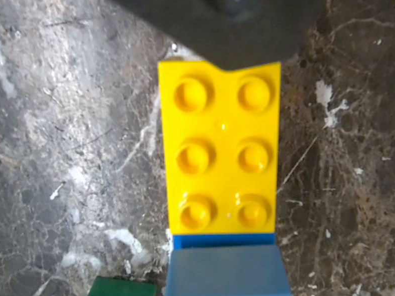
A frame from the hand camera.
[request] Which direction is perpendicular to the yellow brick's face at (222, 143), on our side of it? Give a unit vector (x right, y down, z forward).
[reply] [-0.04, 0.28, -0.96]
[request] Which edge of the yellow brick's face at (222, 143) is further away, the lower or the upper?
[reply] Lower
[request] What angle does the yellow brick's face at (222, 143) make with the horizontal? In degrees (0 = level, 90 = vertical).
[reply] 3°
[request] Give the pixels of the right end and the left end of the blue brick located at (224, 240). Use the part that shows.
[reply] (275, 238) and (173, 242)
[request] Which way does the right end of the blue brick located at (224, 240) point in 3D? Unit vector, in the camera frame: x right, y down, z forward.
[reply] [1.00, -0.03, -0.07]
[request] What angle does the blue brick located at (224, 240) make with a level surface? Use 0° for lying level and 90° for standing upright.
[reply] 2°
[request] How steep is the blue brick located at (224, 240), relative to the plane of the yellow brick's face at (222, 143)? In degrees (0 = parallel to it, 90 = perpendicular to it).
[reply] 1°
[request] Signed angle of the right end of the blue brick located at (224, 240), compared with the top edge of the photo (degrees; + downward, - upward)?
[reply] -2
